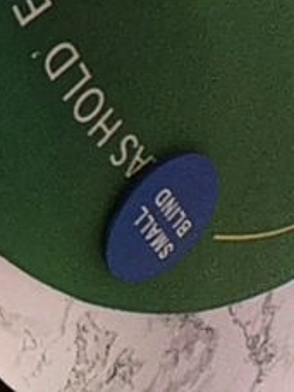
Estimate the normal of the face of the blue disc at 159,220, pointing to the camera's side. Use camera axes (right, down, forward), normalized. [0.60, 0.48, -0.63]
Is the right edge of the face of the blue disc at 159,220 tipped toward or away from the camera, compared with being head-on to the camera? Away.
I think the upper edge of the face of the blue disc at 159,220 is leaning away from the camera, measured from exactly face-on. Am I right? Nope.
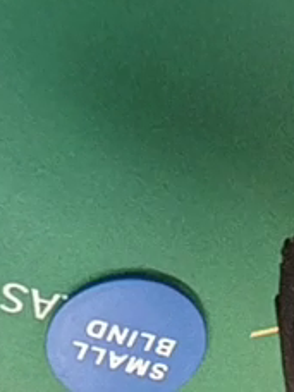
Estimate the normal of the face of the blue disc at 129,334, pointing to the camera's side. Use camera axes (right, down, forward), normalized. [0.11, 0.32, -0.94]
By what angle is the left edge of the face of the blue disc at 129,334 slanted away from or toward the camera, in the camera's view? 5 degrees toward.
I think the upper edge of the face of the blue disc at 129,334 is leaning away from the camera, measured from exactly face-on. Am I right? Nope.
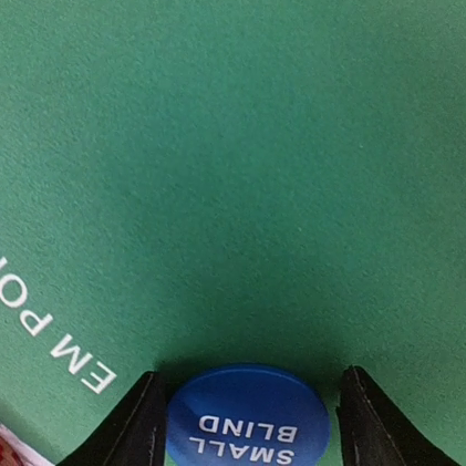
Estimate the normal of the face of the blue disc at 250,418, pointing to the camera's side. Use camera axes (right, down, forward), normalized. [-0.04, -0.07, -1.00]
